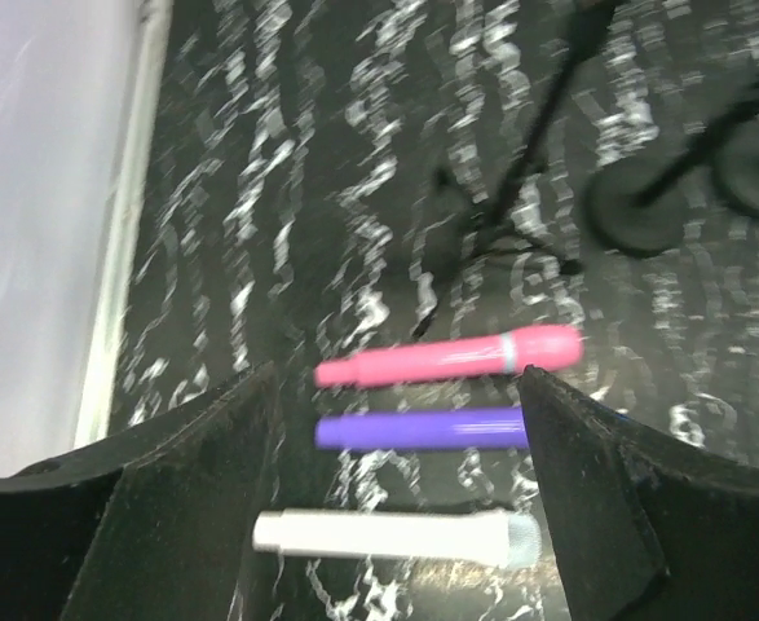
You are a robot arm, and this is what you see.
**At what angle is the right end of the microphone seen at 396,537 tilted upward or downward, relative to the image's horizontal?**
down by 3 degrees

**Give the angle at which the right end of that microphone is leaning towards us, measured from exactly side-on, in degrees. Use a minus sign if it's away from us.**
4

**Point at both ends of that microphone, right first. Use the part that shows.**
540,543 and 253,530

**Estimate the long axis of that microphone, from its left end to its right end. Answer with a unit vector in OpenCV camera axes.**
[0.99, 0.02, -0.11]

